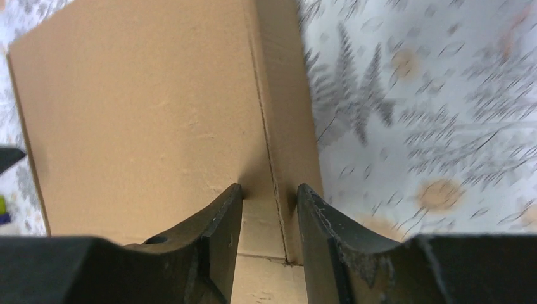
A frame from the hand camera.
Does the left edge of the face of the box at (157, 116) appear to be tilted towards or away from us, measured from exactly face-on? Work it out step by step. Normal (right, down, forward): [-0.47, 0.13, -0.87]
Result: Away.
